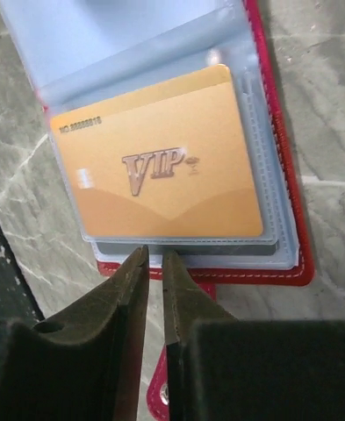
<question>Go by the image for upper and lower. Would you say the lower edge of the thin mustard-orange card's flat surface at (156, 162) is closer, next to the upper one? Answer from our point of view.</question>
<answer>No</answer>
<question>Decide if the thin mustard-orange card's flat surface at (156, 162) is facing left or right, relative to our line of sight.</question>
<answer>Left</answer>
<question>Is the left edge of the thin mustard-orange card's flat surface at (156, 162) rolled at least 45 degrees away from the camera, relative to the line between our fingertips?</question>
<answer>No</answer>
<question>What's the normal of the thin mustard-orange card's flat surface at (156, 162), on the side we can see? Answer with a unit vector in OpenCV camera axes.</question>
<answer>[-0.53, 0.33, -0.78]</answer>
